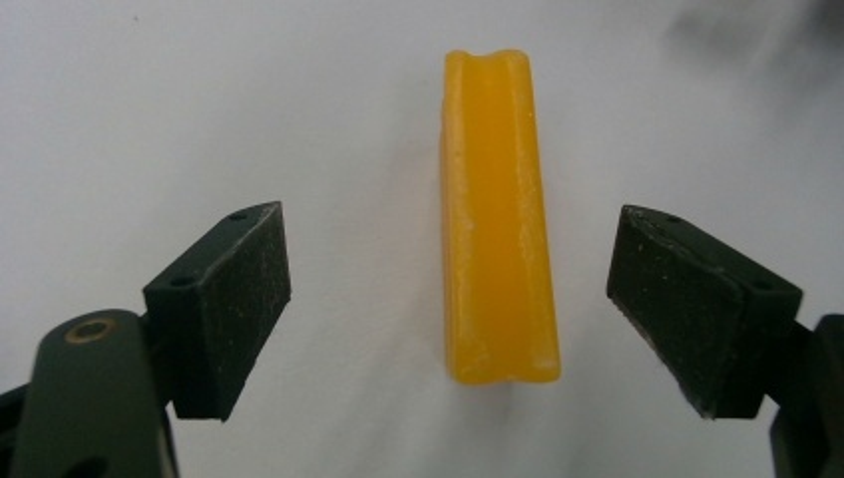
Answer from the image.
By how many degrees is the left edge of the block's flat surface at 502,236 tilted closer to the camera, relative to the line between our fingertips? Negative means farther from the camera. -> -1
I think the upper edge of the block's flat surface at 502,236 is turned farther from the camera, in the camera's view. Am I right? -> Yes.
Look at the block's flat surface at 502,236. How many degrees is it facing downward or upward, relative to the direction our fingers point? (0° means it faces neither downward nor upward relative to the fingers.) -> 34 degrees upward.
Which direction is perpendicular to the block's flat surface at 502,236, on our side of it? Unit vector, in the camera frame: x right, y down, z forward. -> (-0.01, -0.29, -0.96)
